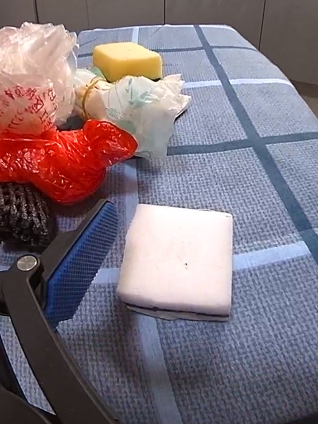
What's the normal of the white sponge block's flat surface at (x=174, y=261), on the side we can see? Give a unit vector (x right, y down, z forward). [-0.10, -0.56, -0.82]
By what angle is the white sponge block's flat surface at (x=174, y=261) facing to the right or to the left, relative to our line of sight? left by 5°
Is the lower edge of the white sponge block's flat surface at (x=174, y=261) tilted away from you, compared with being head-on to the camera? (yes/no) no
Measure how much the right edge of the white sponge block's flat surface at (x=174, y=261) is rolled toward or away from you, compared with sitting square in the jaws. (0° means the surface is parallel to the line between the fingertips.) away by 5°
